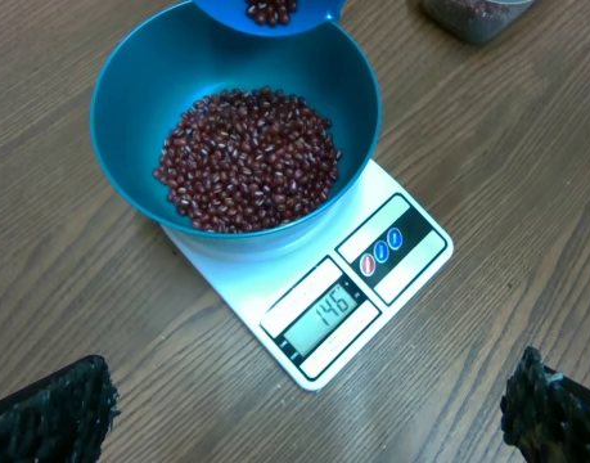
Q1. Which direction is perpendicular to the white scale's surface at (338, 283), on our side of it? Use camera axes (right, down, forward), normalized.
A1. [0.03, -0.28, -0.96]

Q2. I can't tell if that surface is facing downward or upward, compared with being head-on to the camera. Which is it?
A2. Upward.

